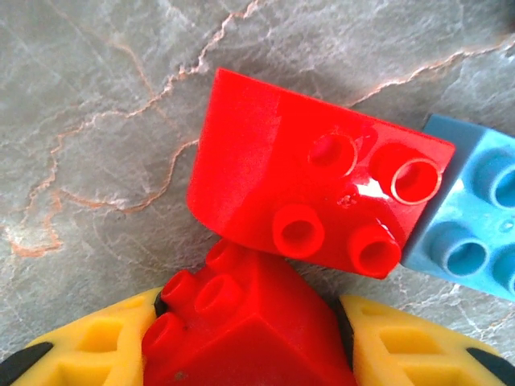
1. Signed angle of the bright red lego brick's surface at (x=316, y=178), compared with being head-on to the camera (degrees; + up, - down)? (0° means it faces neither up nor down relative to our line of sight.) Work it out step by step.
Normal (right, down, forward): (-0.01, 0.34, -0.94)
Result: -17
